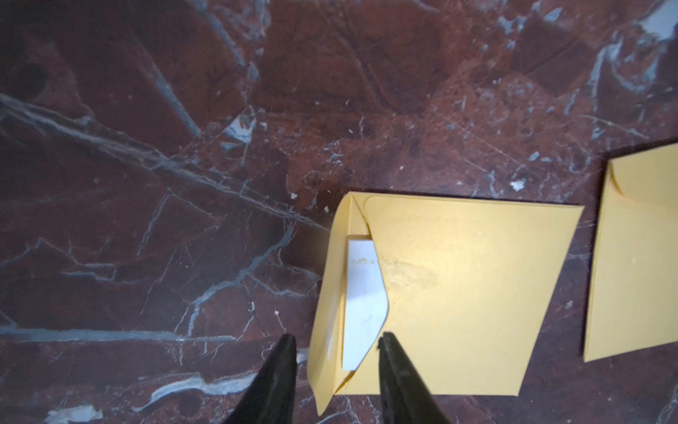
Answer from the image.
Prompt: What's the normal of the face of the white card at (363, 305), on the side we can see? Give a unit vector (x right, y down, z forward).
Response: x=0.04, y=0.29, z=-0.96

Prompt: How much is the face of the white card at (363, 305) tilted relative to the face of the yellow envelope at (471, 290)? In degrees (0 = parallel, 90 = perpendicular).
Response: 0°

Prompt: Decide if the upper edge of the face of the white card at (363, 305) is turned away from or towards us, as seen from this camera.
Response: towards us

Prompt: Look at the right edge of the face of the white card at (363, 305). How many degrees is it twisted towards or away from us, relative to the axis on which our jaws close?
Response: 2° away from us

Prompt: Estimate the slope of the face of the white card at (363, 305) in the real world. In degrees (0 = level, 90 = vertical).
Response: 0°

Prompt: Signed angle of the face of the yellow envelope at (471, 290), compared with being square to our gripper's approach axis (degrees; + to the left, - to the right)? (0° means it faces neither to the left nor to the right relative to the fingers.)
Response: -2

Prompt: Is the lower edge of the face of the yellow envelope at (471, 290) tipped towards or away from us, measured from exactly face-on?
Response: away from us

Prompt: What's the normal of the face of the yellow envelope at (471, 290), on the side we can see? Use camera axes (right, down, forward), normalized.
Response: x=0.05, y=0.29, z=-0.96

